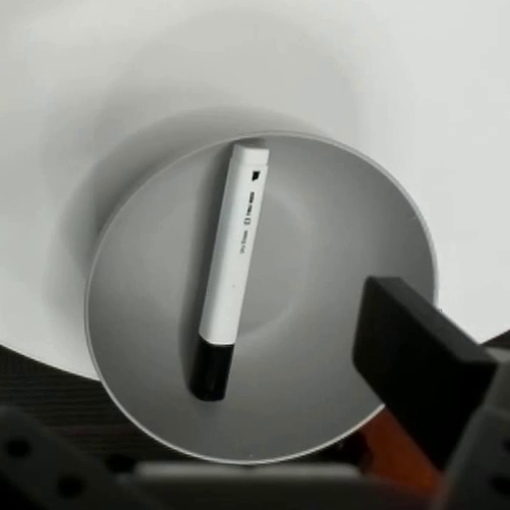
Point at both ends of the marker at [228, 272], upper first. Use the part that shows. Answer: [251, 145] and [204, 400]
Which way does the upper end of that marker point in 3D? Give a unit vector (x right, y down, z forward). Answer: x=0.18, y=-0.92, z=-0.35
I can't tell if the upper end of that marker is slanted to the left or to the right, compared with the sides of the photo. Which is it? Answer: right
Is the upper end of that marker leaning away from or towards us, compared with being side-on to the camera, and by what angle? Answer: 23 deg towards
